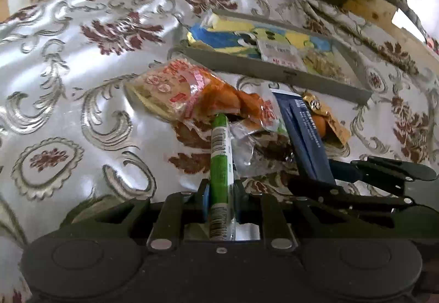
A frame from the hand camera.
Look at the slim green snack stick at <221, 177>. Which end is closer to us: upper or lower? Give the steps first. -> Ends: upper <221, 113>; lower <221, 240>
Axis, lower to upper (right, down, forward): x=0.01, y=-0.72, z=0.70
Result: The lower end
